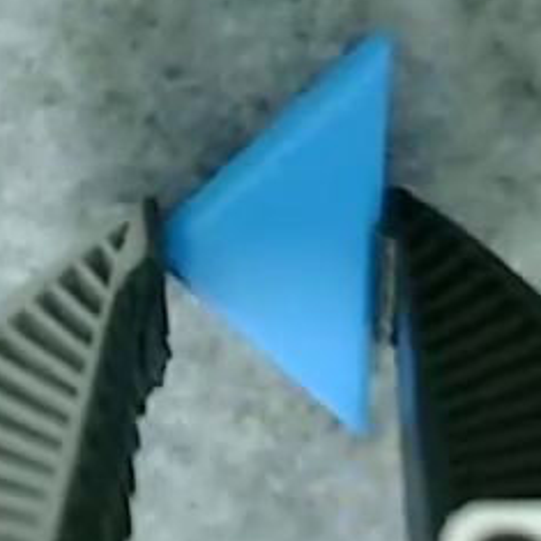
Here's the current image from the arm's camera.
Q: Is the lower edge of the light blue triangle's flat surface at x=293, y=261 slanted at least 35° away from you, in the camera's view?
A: no
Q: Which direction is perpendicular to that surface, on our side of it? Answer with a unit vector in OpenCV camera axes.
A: [-0.01, 0.36, -0.93]
